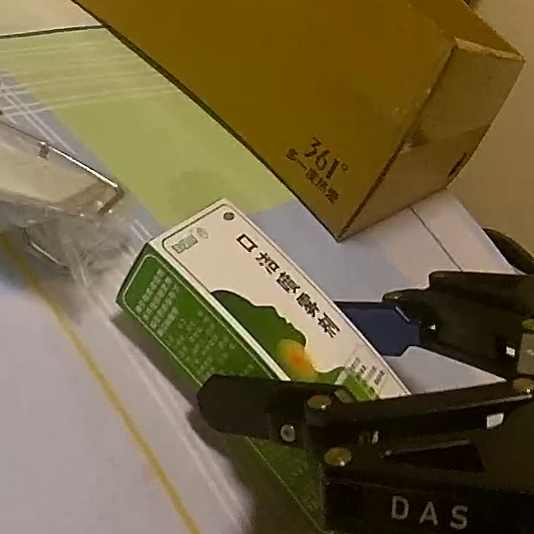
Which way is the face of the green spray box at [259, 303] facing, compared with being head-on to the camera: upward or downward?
Upward
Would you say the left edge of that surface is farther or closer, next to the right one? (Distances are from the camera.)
Closer
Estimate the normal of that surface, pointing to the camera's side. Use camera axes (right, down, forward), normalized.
(0.51, -0.65, -0.56)
